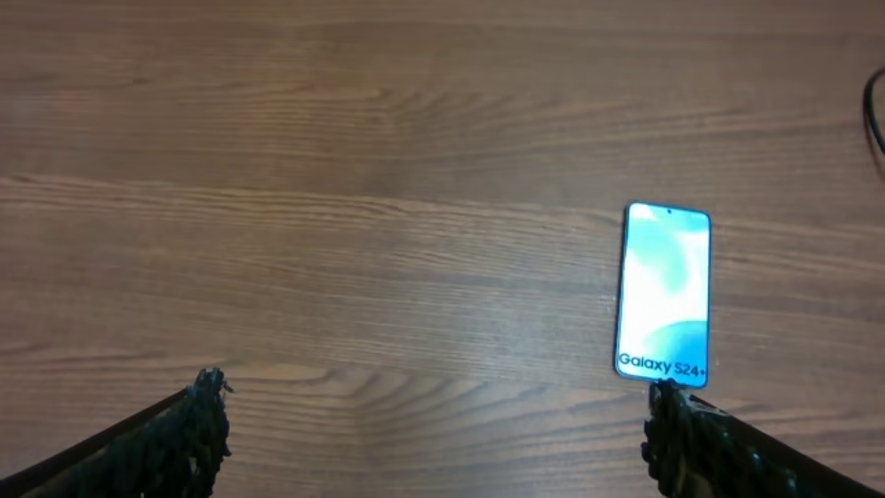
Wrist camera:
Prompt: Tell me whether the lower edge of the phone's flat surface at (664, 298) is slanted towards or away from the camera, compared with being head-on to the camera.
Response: towards the camera

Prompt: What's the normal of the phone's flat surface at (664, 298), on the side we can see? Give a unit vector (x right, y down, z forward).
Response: x=-0.07, y=-0.28, z=-0.96

